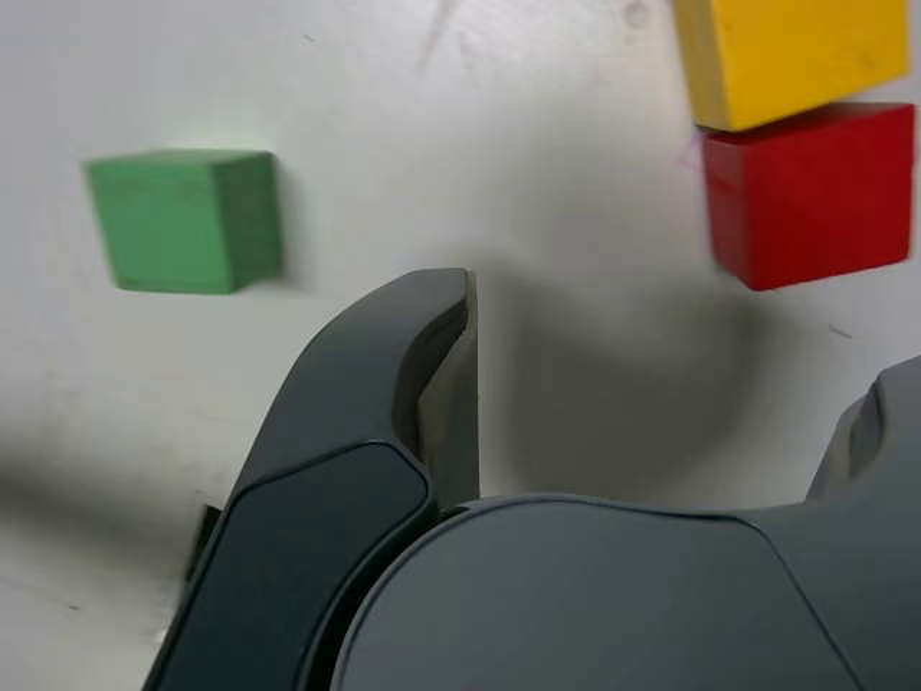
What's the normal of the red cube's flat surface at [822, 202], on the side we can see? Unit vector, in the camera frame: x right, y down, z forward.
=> [-0.12, 0.42, -0.90]
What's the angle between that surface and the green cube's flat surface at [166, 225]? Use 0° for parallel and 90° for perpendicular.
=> 3°.
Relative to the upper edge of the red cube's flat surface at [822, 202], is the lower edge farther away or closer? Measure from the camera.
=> Farther away.
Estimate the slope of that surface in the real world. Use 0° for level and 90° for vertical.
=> 2°.
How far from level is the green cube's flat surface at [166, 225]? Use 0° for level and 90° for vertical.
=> 3°.
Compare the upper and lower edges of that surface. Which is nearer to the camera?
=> The upper edge.
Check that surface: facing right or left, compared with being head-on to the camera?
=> Left.
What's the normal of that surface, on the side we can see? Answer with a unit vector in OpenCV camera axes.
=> [-0.12, 0.37, -0.92]
